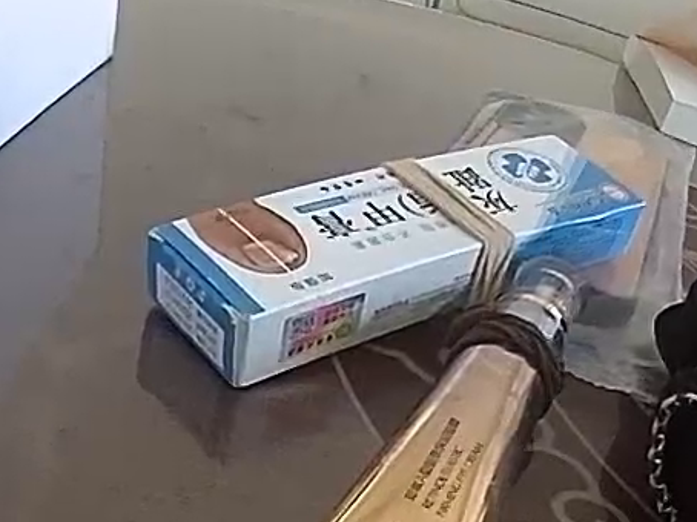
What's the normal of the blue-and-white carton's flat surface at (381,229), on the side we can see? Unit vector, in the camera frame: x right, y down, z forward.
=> x=0.19, y=-0.78, z=-0.60
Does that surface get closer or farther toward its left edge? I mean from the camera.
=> closer
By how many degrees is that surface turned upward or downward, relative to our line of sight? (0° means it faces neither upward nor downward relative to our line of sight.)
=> upward by 55°
